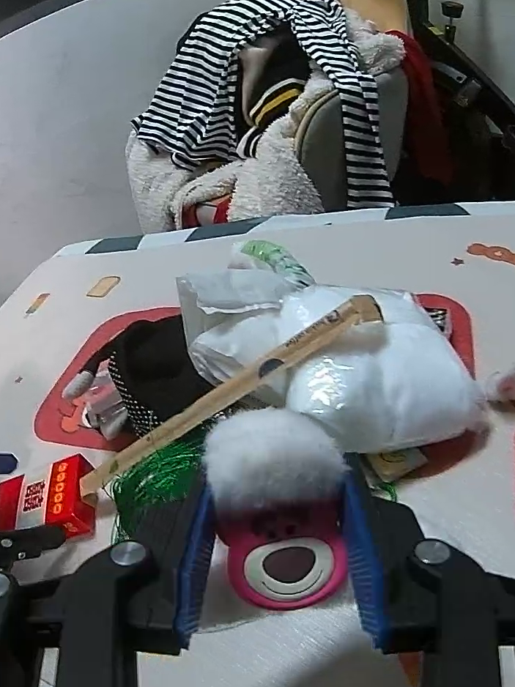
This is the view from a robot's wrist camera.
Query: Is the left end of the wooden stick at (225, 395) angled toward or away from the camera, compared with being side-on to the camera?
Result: Away
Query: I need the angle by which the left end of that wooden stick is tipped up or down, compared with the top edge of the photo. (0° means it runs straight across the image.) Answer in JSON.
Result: {"direction": "down", "degrees": 33}
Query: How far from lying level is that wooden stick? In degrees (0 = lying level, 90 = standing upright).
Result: 18°
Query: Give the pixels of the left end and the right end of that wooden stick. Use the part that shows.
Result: (78, 490) and (373, 298)
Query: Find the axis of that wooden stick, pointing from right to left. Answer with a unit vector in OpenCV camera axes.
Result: (-0.81, 0.54, 0.24)
